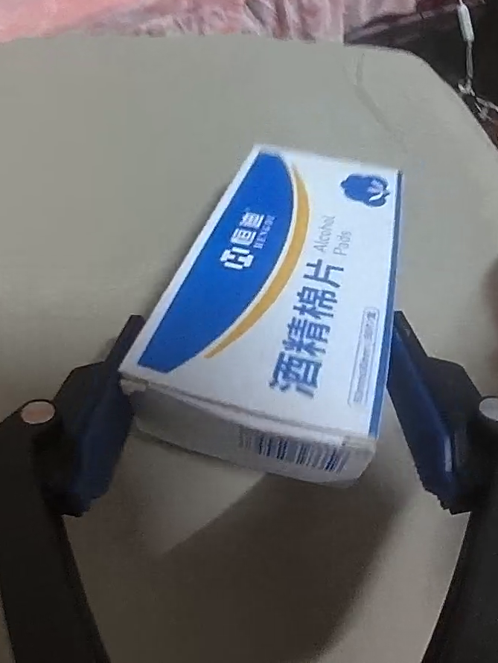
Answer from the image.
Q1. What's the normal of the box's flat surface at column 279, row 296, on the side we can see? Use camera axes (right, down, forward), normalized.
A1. x=0.00, y=-0.61, z=-0.79

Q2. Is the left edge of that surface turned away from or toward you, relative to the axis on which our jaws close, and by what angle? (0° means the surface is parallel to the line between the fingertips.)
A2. 1° toward

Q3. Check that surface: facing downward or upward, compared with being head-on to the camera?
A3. up

